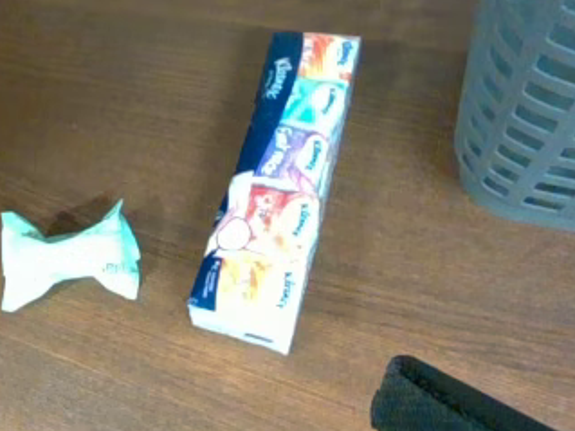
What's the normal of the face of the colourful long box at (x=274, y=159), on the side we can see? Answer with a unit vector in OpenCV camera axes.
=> x=0.05, y=-0.43, z=-0.90
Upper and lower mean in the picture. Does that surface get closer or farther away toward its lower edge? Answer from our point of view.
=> Closer
